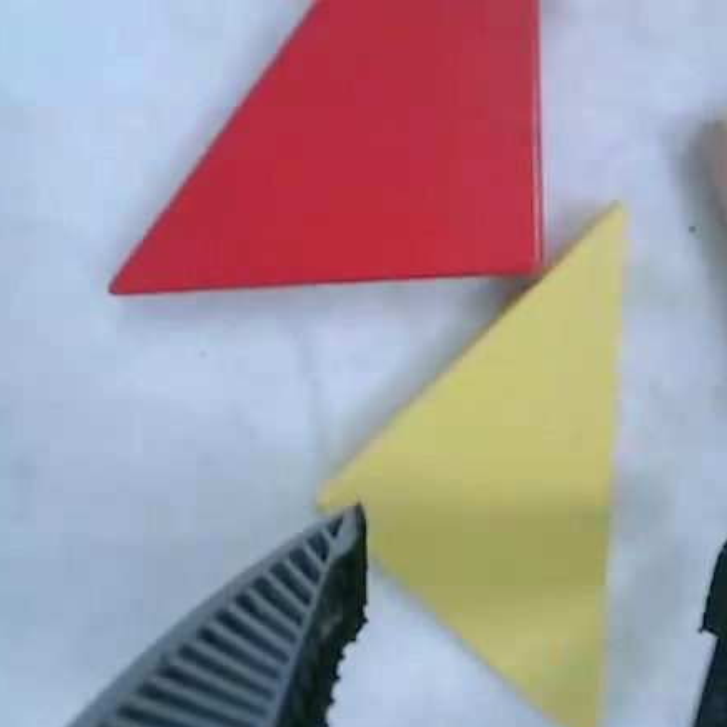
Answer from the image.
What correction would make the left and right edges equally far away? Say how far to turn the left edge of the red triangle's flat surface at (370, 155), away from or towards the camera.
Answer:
Turn it towards the camera by 10°
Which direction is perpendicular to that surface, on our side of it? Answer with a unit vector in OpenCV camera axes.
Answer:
x=-0.18, y=0.12, z=-0.98
